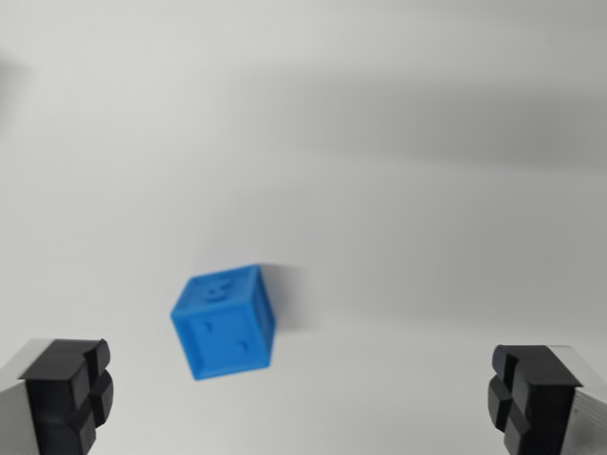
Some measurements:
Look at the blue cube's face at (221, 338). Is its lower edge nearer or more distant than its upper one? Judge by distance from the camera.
more distant
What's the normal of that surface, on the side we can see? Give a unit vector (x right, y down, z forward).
[-0.02, 0.33, -0.94]
